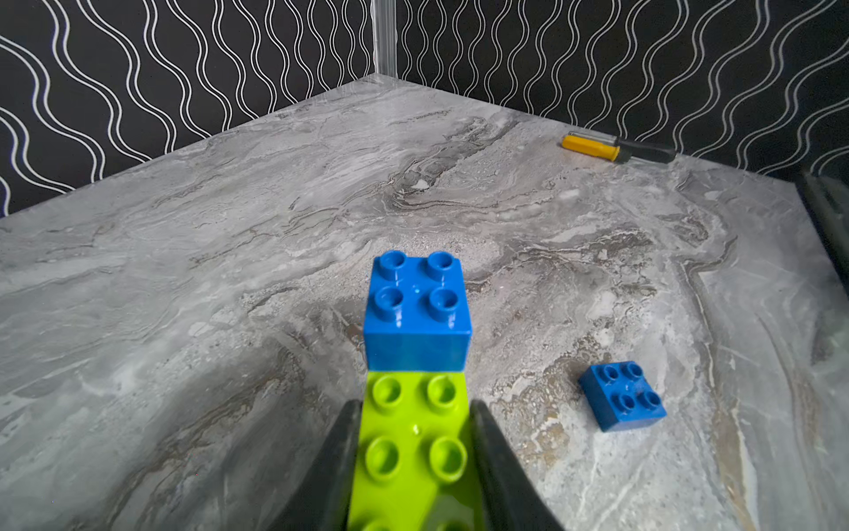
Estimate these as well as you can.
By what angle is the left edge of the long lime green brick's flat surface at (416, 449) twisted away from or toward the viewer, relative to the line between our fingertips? 3 deg toward the viewer
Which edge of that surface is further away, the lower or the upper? the upper edge
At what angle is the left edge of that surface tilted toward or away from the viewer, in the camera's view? 3 deg toward the viewer
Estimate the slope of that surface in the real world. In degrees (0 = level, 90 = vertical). 8 deg
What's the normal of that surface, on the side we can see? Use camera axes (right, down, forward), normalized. [0.06, -0.79, -0.62]
